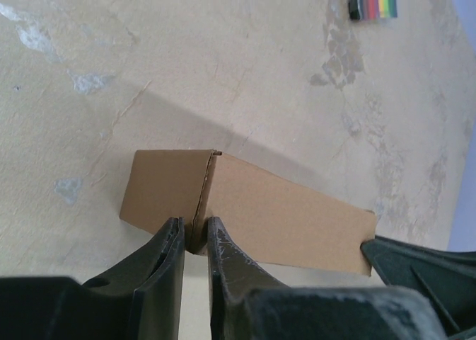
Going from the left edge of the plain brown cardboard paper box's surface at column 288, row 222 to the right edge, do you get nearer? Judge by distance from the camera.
Nope.

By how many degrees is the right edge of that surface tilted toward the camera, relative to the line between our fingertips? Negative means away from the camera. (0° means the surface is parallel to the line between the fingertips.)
-36

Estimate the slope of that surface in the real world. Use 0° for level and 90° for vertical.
1 deg.

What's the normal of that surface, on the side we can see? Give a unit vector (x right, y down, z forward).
[0.66, 0.07, -0.75]

